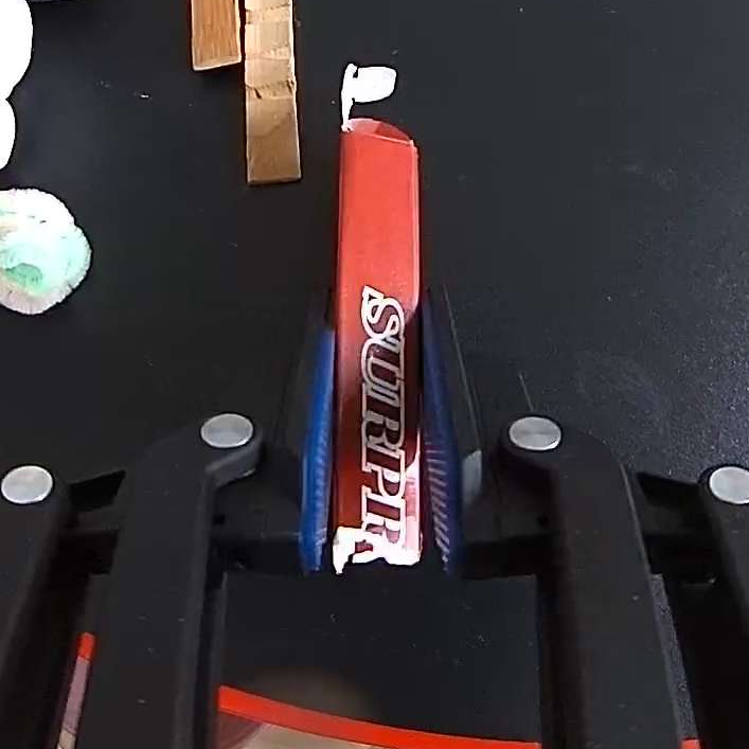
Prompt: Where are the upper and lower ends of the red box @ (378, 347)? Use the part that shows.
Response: (374, 119) and (383, 572)

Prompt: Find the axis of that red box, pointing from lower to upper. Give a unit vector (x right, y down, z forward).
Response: (-0.02, -1.00, 0.10)

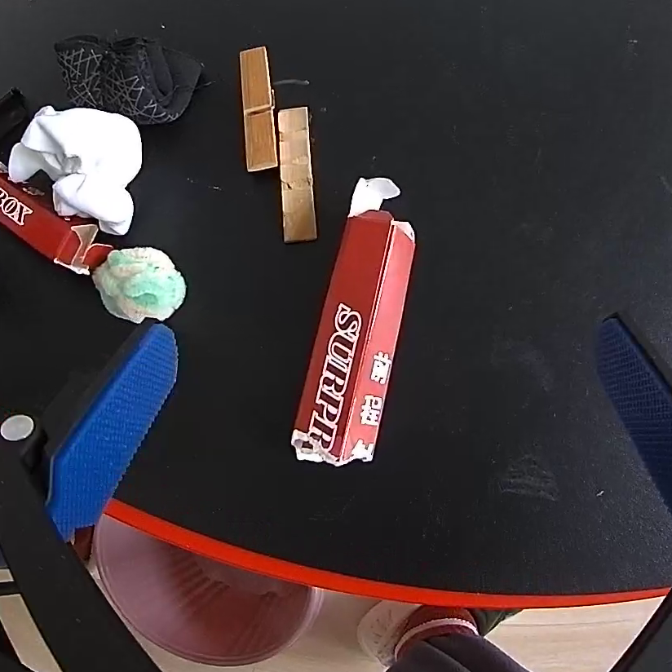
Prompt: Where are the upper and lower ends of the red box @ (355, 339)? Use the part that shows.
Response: (382, 210) and (329, 466)

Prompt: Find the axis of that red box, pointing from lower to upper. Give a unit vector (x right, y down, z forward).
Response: (0.21, -0.96, 0.17)

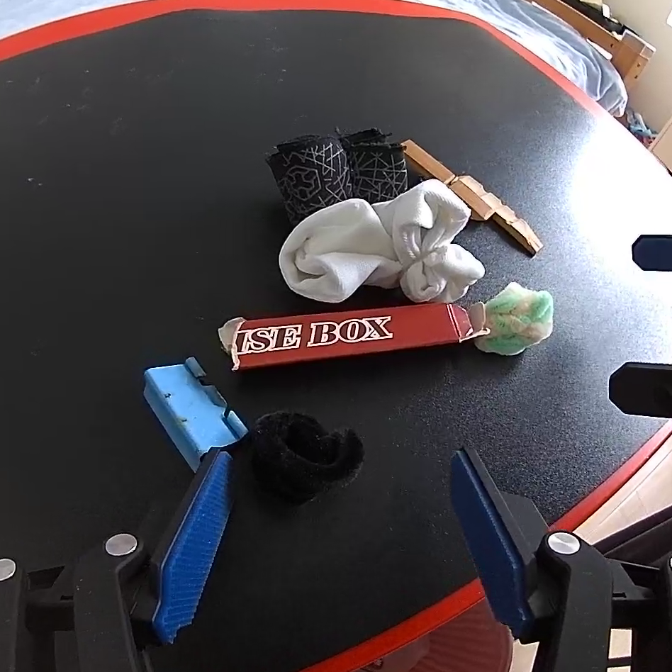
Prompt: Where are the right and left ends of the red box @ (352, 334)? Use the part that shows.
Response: (479, 319) and (225, 349)

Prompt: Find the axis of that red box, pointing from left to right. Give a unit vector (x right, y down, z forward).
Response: (0.95, -0.11, 0.29)

